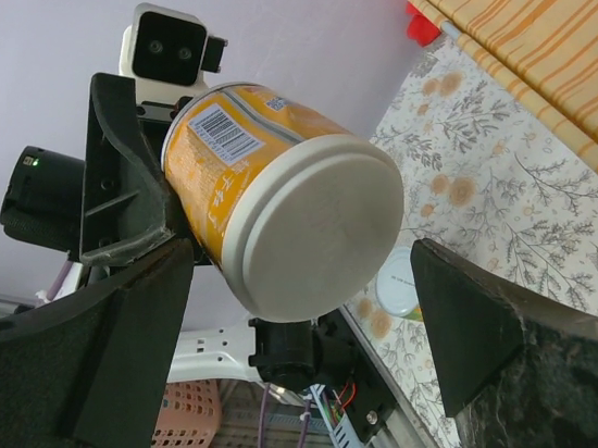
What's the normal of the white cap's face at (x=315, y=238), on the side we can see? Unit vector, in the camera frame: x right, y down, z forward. (0.50, 0.54, -0.68)
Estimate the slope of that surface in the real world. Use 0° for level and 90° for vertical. 76 deg.
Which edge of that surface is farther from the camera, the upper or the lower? The lower edge.
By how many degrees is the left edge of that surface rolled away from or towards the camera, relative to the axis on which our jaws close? Towards the camera by 31 deg.
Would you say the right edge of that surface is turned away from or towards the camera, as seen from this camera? Away from the camera.
